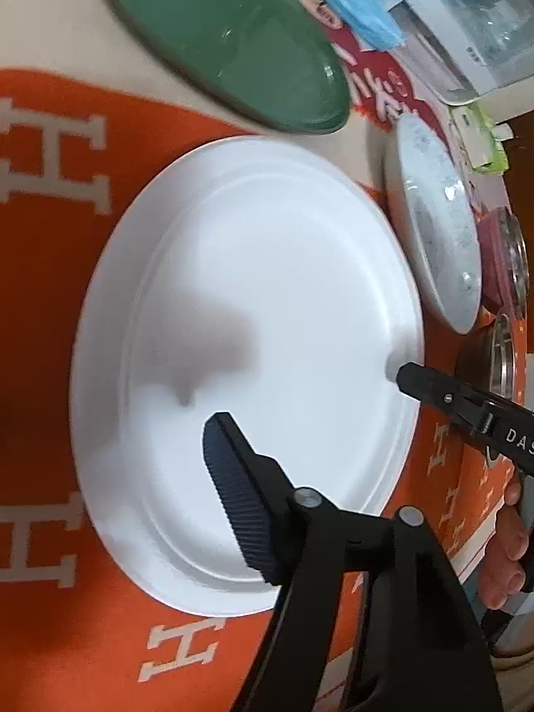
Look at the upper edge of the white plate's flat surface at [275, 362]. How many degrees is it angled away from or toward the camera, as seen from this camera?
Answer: Toward the camera by 2°.
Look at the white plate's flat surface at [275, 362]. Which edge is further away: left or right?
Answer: The right edge.
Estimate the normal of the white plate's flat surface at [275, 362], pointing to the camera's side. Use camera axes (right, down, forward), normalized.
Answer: [0.69, 0.01, -0.73]
